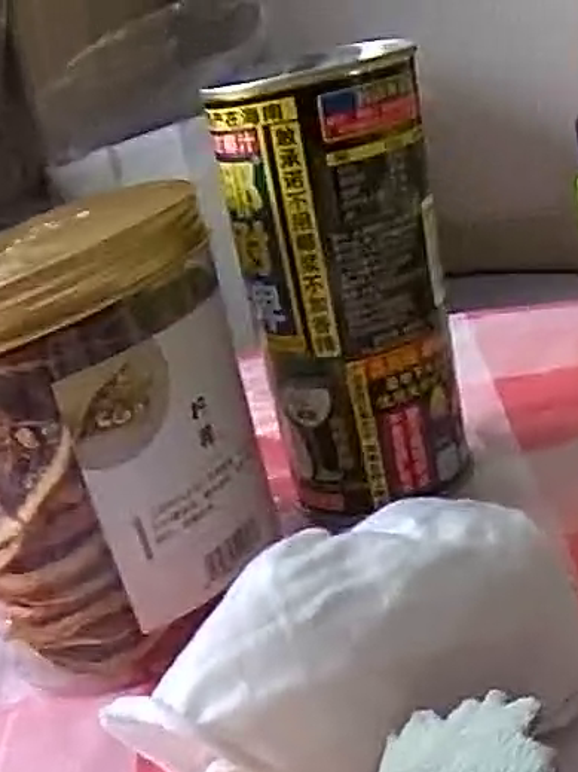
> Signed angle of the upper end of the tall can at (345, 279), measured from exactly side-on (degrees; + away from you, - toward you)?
-17
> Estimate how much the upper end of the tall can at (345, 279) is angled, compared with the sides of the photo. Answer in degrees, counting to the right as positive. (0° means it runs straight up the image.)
-11
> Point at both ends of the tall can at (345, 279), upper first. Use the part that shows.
(305, 54) and (391, 509)
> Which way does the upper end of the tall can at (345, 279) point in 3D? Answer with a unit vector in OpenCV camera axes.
(-0.24, -0.90, -0.36)
